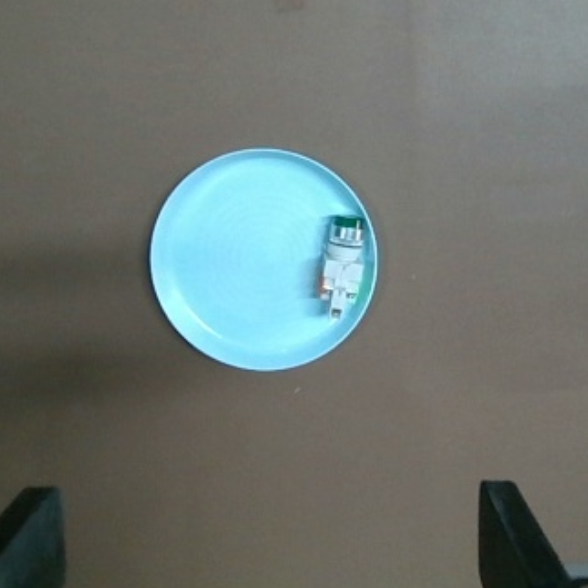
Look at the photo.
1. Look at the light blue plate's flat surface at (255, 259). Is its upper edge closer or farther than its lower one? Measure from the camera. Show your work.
Normal (right, down, forward): [-0.01, 0.25, -0.97]
Result: closer
